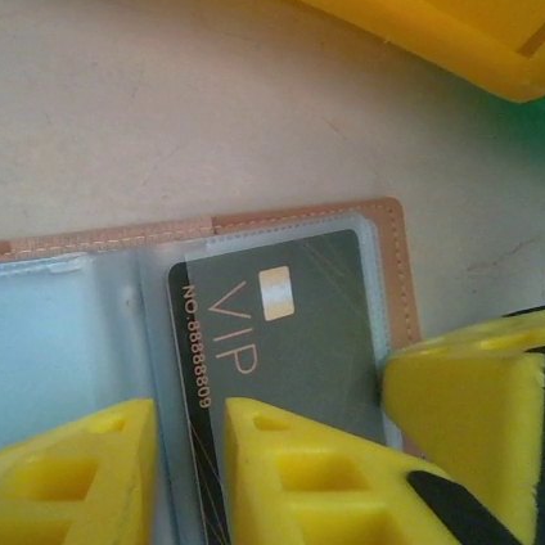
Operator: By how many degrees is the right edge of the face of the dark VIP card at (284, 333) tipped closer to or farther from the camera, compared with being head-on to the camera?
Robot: farther from the camera by 37°
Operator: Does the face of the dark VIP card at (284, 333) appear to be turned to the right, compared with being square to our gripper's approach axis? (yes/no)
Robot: yes
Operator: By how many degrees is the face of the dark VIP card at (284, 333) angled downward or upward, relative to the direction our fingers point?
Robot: upward by 33°
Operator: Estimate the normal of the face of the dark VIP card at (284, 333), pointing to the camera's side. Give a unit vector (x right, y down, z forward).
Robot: x=0.58, y=-0.06, z=-0.81
